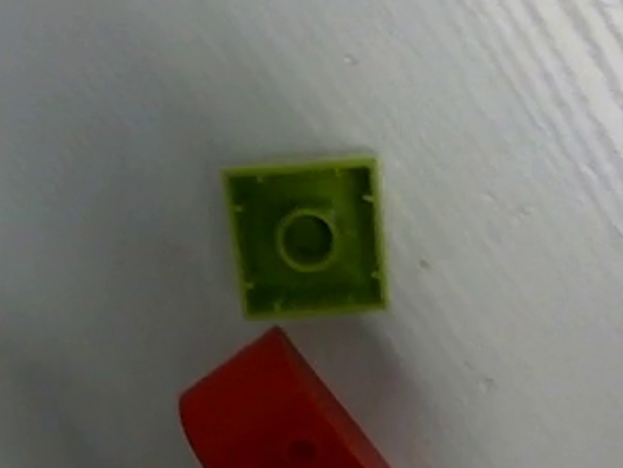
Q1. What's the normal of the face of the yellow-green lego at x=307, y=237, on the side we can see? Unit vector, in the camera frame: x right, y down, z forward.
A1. [-0.11, 0.22, -0.97]

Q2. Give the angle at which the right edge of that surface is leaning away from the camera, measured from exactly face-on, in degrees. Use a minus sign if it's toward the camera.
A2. -7

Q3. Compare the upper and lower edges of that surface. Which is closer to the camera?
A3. upper

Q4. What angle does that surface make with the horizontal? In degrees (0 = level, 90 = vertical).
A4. 3°

